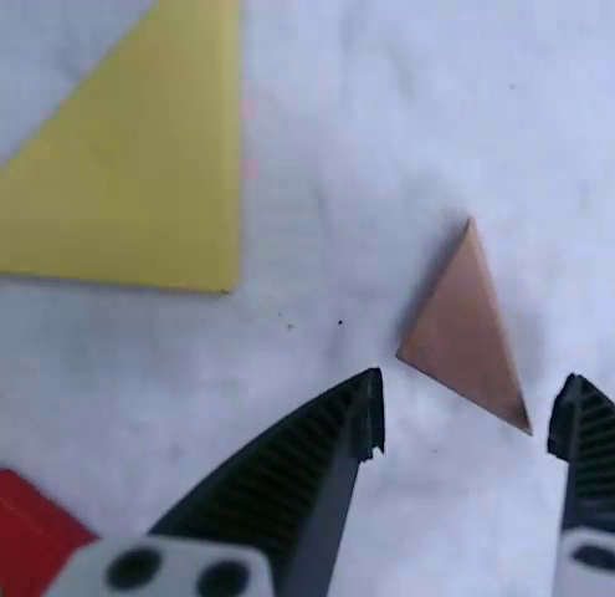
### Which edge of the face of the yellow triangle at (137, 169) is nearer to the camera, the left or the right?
the right edge

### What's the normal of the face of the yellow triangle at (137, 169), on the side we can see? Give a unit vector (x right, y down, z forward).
(-0.16, 0.31, -0.94)

